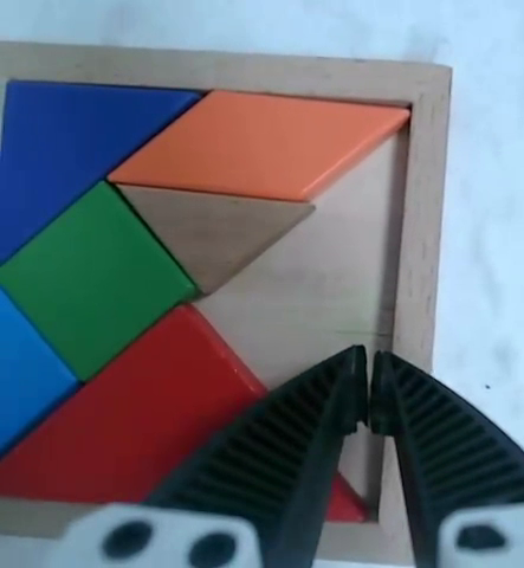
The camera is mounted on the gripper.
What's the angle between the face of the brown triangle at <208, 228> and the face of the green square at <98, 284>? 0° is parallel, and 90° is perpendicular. 2 degrees
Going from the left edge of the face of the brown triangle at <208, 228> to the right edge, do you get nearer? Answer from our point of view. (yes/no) Yes
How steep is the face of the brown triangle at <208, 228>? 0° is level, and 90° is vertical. 3 degrees
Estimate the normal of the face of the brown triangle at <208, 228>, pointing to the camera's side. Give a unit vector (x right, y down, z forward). x=-0.20, y=-0.01, z=-0.98
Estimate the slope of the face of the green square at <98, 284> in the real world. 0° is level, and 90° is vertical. 1 degree
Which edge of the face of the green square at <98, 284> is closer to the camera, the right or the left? Right
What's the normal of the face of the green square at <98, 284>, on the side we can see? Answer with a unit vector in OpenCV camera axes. x=-0.21, y=-0.04, z=-0.98
